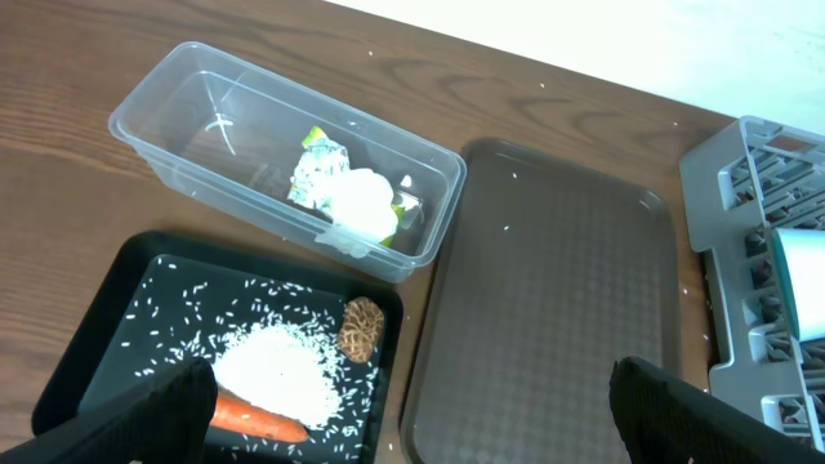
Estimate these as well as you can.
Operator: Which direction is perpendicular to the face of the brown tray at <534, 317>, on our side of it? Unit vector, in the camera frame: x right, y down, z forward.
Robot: (0.19, -0.40, -0.90)
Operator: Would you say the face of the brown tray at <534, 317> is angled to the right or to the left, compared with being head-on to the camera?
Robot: to the right
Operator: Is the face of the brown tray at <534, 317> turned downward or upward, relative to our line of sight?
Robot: upward
